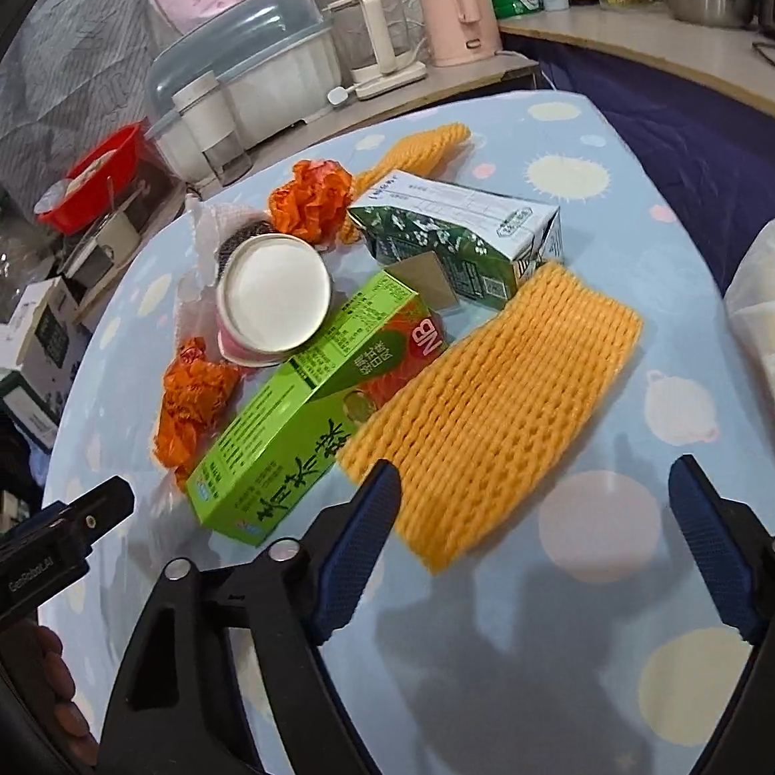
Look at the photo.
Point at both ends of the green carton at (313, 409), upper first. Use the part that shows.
(426, 289) and (213, 536)
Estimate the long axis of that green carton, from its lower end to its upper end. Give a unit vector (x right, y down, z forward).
[0.68, -0.73, 0.05]
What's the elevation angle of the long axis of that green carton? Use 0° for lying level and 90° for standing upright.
4 degrees
